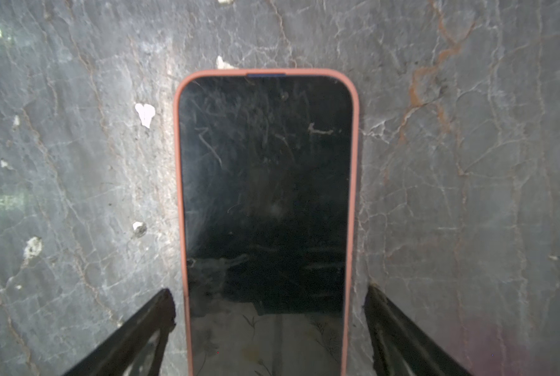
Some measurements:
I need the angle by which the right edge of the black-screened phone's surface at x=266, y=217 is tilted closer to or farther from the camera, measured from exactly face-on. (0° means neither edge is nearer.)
0 degrees.
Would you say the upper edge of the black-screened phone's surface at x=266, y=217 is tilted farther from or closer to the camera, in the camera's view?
Closer to the camera.
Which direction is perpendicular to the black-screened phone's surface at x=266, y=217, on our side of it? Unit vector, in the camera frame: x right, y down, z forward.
[0.05, 0.17, -0.98]
